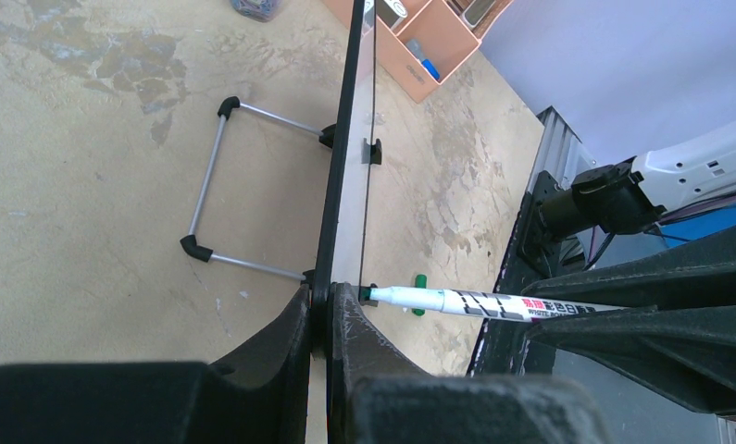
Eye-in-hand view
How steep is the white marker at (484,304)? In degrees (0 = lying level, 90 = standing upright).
32 degrees.
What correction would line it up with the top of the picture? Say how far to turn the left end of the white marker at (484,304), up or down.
Turn it down by 4 degrees.
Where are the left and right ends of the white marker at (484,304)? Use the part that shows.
(368,295) and (622,315)
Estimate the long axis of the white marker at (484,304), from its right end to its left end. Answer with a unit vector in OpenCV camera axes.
[-1.00, -0.08, -0.02]
